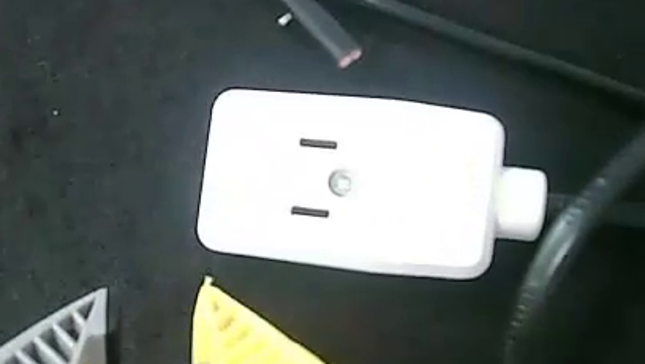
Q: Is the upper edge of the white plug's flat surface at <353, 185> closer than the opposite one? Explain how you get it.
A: Normal (right, down, forward): (-0.04, -0.17, -0.98)
Result: no
